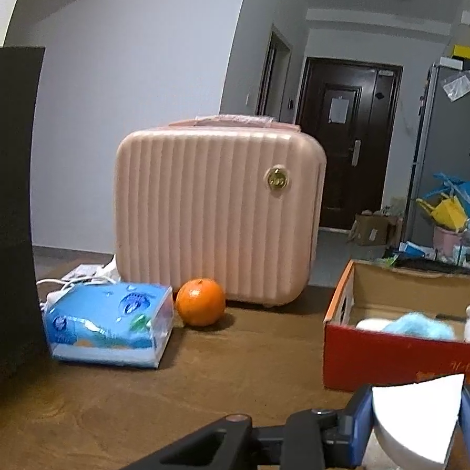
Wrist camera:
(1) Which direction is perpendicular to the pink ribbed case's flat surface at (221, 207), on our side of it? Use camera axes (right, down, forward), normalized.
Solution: (-0.31, 0.19, -0.93)
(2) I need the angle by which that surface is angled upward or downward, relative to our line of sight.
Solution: 8° down.
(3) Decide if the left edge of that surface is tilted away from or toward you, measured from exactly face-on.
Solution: Away.
